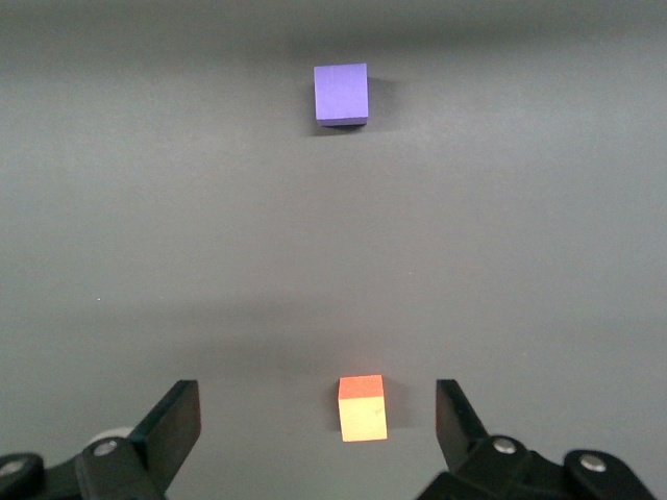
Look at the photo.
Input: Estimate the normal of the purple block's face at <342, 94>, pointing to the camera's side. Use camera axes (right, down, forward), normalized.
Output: [-0.09, 0.22, -0.97]
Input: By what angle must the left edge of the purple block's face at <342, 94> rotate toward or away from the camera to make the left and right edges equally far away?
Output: Turn it 4 degrees toward the camera.
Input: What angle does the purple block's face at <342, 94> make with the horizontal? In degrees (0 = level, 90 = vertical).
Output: 4 degrees.
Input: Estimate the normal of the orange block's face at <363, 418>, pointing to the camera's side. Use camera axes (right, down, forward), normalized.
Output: [-0.05, 0.16, -0.99]
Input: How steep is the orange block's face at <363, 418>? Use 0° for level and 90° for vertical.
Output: 0 degrees.
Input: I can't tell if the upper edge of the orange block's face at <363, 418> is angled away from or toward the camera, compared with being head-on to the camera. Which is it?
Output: Toward.
